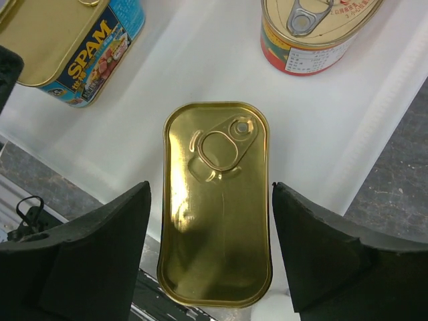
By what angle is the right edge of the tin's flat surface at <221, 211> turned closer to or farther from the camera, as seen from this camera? closer to the camera by 2°
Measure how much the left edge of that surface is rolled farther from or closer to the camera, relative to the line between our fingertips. farther from the camera by 4°
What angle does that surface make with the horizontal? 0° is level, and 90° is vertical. 3°
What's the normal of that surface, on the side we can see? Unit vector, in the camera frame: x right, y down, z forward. (-0.07, -0.17, -0.98)
